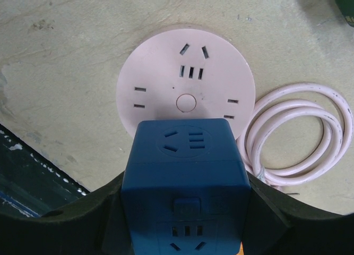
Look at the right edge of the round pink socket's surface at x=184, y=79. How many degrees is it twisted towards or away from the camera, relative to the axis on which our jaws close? 4 degrees away from the camera
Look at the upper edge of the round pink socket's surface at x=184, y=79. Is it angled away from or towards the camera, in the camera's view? towards the camera
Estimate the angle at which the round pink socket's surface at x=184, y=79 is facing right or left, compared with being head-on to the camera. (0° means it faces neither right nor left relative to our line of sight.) 3 degrees right
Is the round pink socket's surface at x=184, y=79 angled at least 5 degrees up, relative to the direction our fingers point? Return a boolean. true
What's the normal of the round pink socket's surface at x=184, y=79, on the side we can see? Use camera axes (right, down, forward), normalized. (0.02, 0.47, -0.88)
